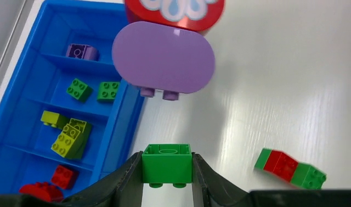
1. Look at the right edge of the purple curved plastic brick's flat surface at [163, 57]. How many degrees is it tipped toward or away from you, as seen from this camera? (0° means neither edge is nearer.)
5° away
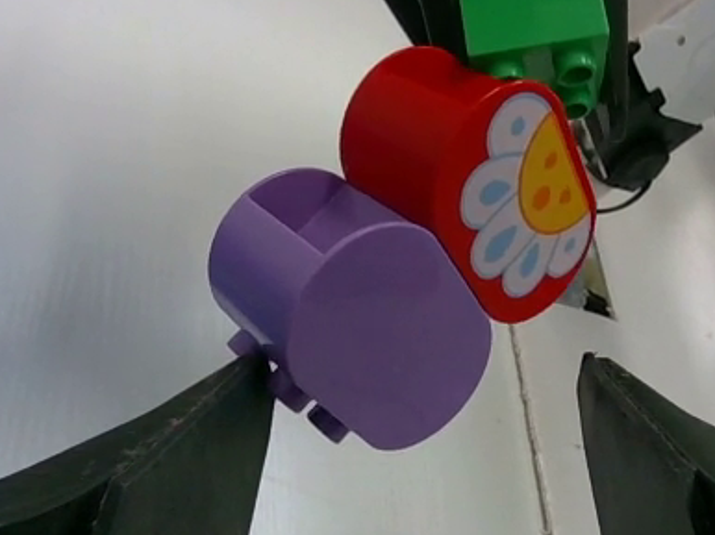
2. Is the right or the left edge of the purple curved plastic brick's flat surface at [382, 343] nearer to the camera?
left
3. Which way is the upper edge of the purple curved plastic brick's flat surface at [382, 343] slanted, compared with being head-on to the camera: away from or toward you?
toward
